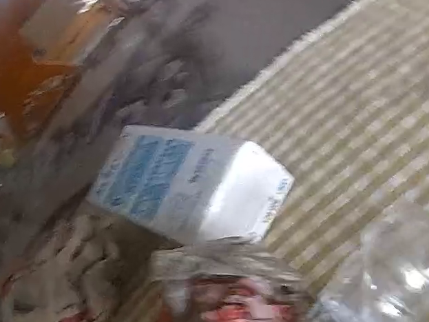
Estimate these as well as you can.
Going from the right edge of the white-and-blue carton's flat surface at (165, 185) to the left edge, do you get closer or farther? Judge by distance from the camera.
Farther.
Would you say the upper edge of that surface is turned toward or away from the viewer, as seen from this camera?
Away.
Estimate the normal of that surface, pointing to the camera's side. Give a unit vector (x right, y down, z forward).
[-0.65, -0.46, -0.61]
